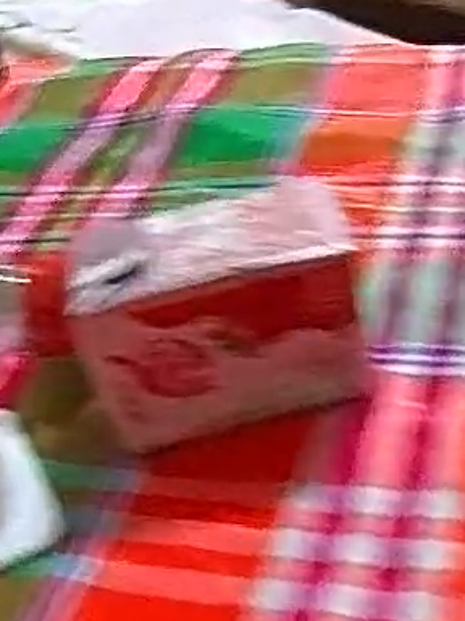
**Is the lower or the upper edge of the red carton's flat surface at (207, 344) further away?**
lower

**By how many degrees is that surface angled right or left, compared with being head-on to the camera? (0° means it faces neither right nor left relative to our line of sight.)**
right by 12 deg

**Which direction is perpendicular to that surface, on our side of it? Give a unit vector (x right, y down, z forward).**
x=0.18, y=0.56, z=-0.81

